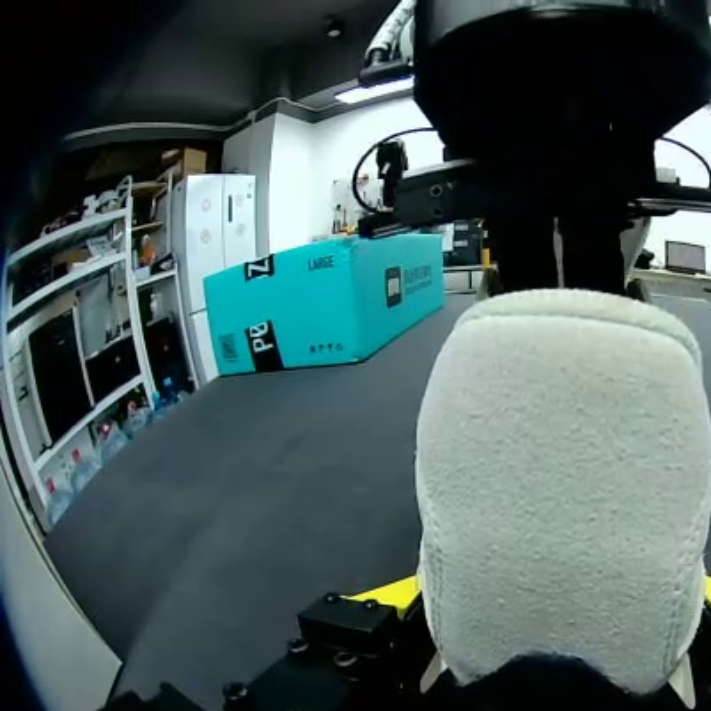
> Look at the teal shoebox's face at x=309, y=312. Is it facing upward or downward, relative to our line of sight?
downward
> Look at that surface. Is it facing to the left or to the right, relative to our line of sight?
to the left
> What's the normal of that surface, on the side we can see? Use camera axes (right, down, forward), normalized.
[-0.43, 0.31, -0.85]
